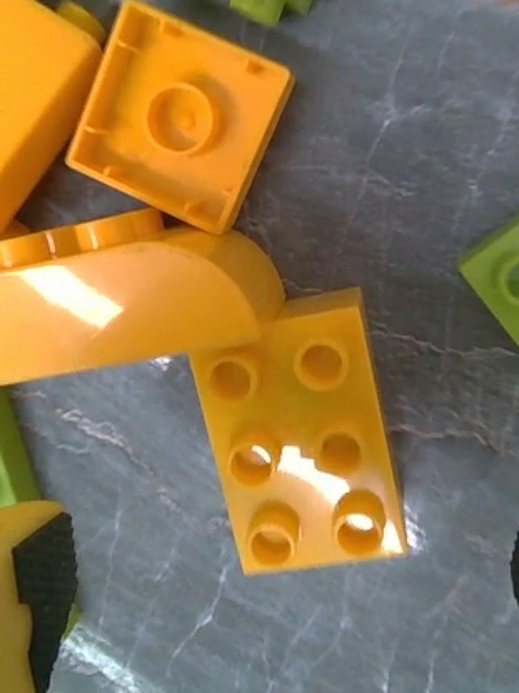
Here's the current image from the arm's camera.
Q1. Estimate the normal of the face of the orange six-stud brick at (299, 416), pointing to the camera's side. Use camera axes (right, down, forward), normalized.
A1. [-0.15, 0.29, -0.94]

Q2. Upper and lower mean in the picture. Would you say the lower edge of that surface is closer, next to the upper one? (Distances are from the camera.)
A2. No

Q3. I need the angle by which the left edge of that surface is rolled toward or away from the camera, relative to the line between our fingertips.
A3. Away from the camera by 6°

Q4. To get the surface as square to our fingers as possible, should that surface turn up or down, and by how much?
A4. Turn it down by 14°

